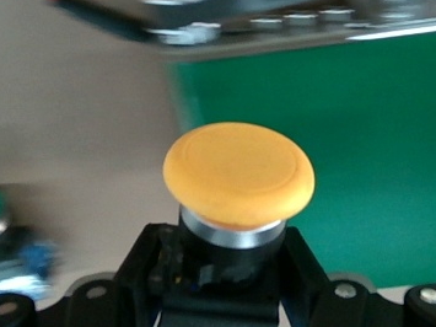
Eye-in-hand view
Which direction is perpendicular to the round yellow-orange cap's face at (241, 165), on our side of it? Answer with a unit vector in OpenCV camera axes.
(0.05, -0.70, -0.71)

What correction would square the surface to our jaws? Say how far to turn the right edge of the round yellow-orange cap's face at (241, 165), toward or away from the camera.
turn it 7 degrees toward the camera

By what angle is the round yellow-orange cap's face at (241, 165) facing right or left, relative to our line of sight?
7 degrees right

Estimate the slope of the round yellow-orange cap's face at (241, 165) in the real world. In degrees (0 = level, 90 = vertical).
83 degrees

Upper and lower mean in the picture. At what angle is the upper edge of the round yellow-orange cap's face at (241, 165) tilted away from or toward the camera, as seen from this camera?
44 degrees away from the camera

